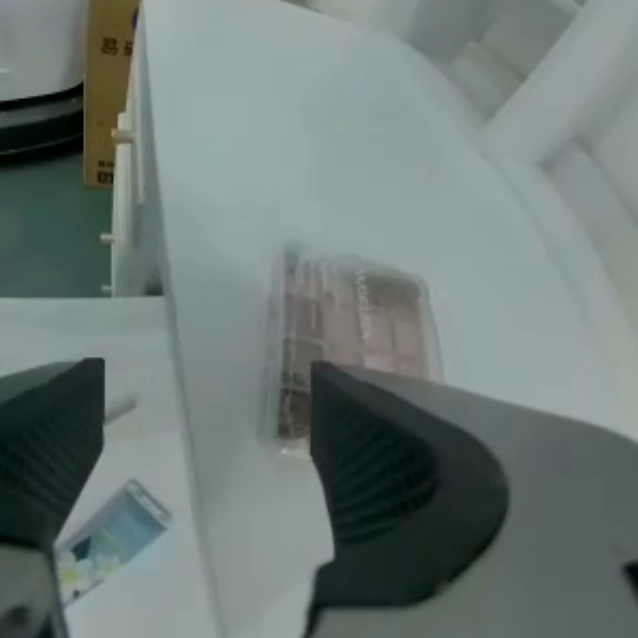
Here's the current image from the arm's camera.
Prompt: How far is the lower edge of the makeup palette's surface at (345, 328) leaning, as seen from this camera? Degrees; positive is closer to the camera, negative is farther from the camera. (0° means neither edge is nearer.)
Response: 21

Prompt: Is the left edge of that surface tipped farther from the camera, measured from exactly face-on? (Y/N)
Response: N

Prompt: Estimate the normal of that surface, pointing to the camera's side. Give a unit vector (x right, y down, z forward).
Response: x=0.49, y=-0.31, z=-0.81

